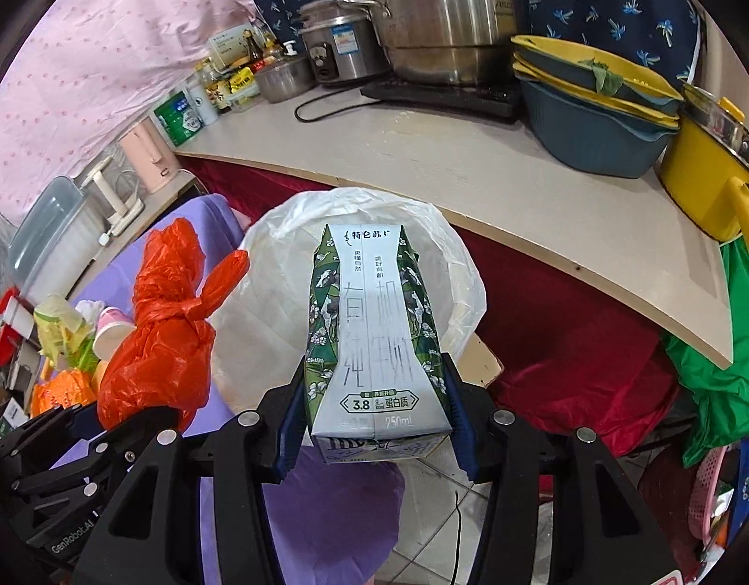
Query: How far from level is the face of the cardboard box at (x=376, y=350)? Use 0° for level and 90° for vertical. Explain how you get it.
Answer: Normal (right, down, forward): (-0.02, -0.71, -0.71)
Up: (-0.21, -0.55, -0.81)
Result: 16°
